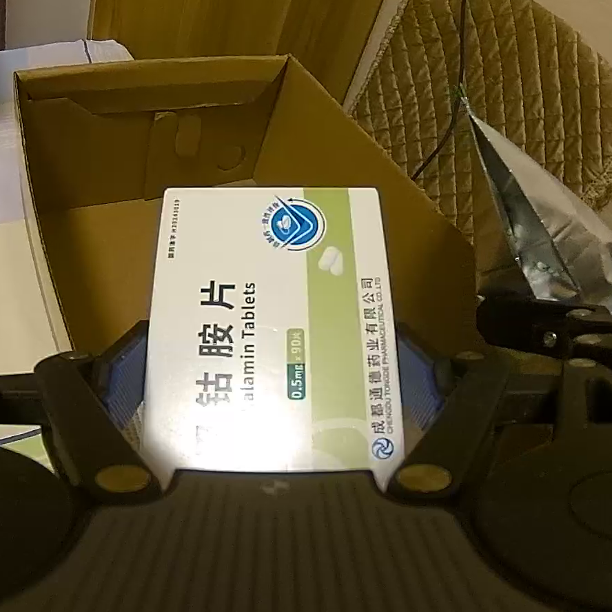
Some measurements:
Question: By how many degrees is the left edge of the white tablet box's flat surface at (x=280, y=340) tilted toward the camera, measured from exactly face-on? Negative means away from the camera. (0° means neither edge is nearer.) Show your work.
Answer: Normal (right, down, forward): (0.06, -0.36, -0.93)
Result: 1

